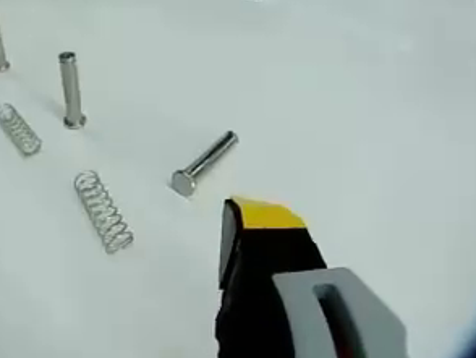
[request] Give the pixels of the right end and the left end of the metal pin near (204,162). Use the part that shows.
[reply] (234,133) and (174,189)
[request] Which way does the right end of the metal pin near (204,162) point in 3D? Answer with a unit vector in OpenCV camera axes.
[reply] [0.48, -0.53, 0.70]
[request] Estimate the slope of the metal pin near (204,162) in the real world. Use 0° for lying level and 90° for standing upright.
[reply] 2°.
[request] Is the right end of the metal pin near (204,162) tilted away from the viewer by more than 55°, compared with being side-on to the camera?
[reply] No.
